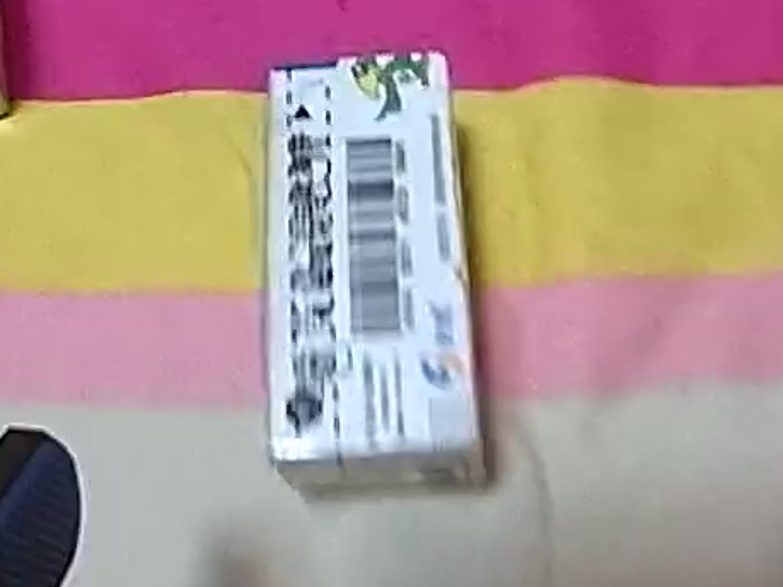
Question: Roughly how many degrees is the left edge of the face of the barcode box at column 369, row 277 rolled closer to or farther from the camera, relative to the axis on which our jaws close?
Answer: 0°.

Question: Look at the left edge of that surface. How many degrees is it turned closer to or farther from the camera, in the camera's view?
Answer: 5° farther from the camera.

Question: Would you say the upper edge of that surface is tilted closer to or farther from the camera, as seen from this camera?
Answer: Farther from the camera.

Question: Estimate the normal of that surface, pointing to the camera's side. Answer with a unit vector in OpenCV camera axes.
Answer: (-0.06, -0.39, -0.92)

